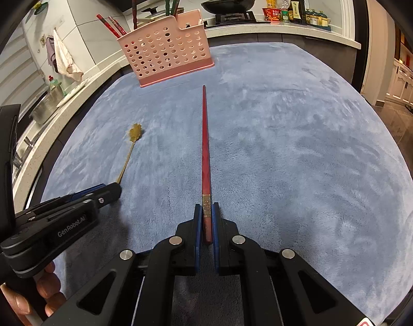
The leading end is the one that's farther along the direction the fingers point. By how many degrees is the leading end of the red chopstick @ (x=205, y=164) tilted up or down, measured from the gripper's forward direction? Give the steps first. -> Ends: upper (x=204, y=85); lower (x=207, y=244)
Axis, lower to upper (right, down, forward): (-0.02, -0.79, 0.61)
Fingers: (0.00, -0.22, 0.98)
Result: up by 40°
